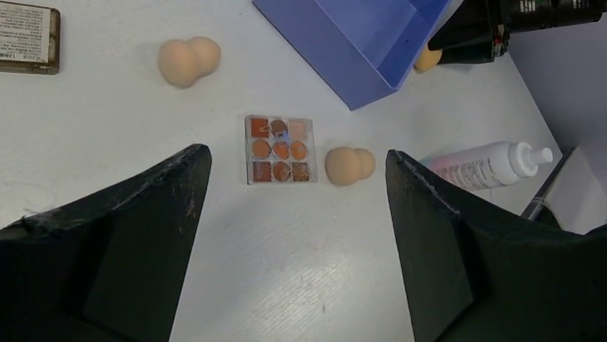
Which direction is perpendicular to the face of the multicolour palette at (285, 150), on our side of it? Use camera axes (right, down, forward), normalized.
[0.47, -0.18, -0.86]
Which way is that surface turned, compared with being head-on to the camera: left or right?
right
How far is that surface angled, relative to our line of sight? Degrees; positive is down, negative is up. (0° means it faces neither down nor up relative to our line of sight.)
-14
